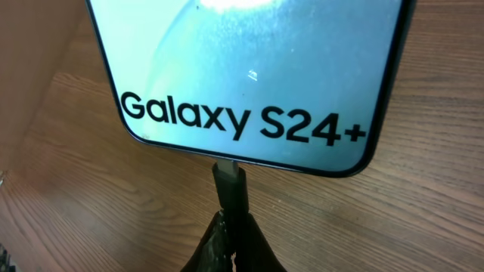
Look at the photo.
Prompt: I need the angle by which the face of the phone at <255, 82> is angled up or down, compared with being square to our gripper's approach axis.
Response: 1° down.

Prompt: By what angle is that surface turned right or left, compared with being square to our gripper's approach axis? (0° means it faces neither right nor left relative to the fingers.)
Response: 14° left.

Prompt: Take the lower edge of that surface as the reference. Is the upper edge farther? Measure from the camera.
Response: No.

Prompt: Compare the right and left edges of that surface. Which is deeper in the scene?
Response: The left edge.

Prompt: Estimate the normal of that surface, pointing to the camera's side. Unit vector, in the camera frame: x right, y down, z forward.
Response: (-0.25, 0.43, -0.87)

